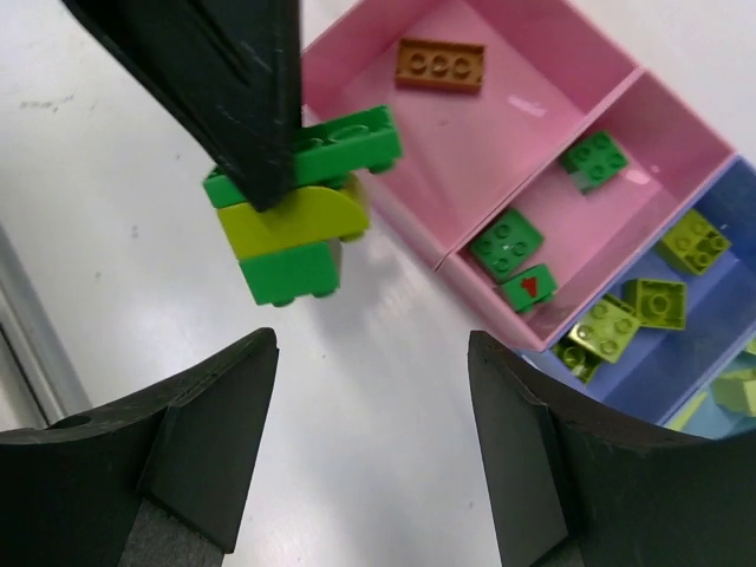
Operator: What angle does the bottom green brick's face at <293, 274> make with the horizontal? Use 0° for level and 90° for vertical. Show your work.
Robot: Normal (right, down, forward): x=0.01, y=0.50, z=-0.86
Up: x=-0.04, y=-0.10, z=-0.99
Result: 36°.
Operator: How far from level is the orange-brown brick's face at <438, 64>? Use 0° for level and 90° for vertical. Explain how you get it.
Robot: Normal (right, down, forward): x=-0.04, y=-0.04, z=-1.00
Up: x=-0.04, y=-0.10, z=-0.99
Result: 4°.
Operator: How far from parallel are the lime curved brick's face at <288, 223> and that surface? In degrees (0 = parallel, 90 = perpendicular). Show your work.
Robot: Normal (right, down, forward): x=0.00, y=0.52, z=-0.86
Other normal: x=-0.04, y=-0.04, z=-1.00
Result: 33°.
